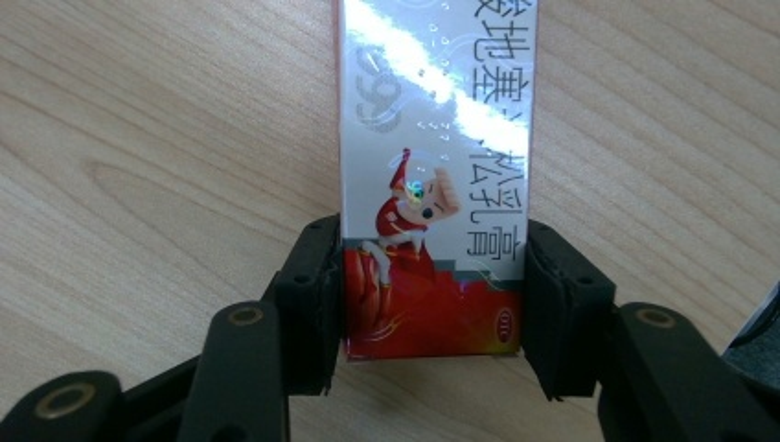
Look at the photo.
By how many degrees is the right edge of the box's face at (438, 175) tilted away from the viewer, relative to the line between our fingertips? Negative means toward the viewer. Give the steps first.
Normal (right, down, forward): x=0.00, y=0.16, z=-0.99
Line between the fingertips: x=1.00, y=0.01, z=0.01
Result: 0
